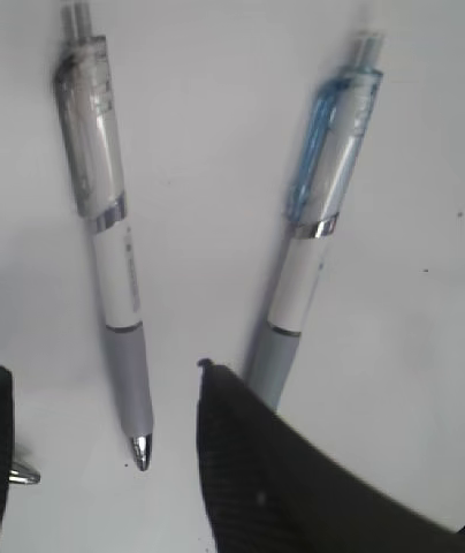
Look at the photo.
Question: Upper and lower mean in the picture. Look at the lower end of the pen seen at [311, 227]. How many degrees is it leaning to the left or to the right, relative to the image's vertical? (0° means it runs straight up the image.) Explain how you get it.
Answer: Ends: lower [262, 405]; upper [365, 31]
Result: 15 degrees left.

